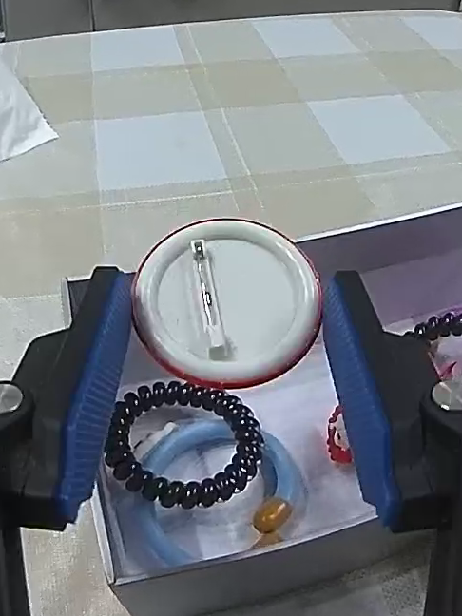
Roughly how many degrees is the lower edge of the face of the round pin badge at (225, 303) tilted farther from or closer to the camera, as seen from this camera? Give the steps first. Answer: Normal (right, down, forward): x=0.02, y=-0.37, z=-0.93
Result: closer by 22 degrees
